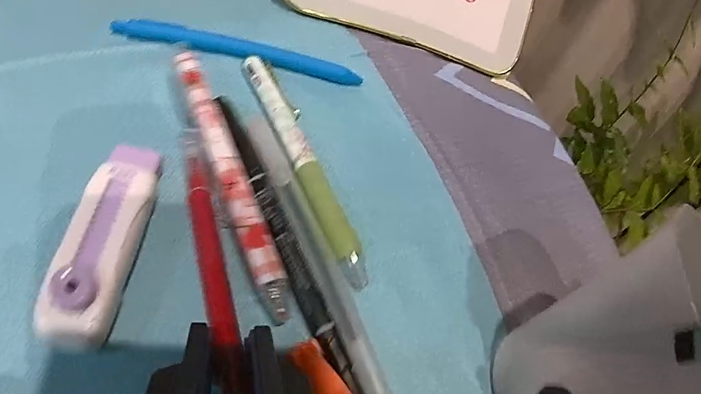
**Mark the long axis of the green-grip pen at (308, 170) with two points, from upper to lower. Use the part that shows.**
(249, 56) and (362, 287)

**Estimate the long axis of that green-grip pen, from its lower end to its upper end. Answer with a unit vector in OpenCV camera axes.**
[-0.41, -0.81, 0.41]

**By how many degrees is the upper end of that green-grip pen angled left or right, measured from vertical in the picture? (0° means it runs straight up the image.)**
26 degrees left

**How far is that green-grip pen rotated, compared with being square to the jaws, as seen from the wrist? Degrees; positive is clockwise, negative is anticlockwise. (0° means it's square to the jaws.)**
-22

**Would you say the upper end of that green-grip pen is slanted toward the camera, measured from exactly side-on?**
No

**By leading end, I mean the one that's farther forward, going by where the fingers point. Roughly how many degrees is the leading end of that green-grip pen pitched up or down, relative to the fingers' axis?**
48 degrees up

